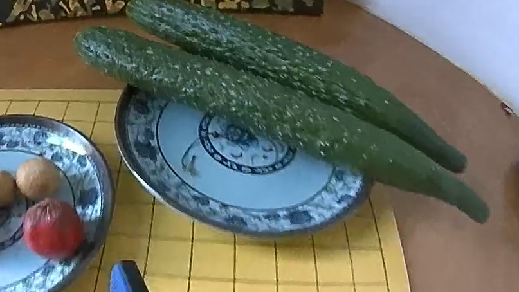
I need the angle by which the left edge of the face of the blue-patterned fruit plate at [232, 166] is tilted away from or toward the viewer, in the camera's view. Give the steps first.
Normal (right, down, forward): (0.20, -0.71, -0.67)
Result: toward by 13 deg
